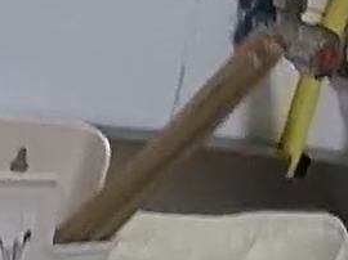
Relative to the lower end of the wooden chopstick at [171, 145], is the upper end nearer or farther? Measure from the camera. Nearer
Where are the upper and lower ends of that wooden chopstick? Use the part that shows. [275, 36] and [63, 252]
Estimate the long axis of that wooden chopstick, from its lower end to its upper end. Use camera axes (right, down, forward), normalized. x=0.64, y=-0.63, z=-0.43
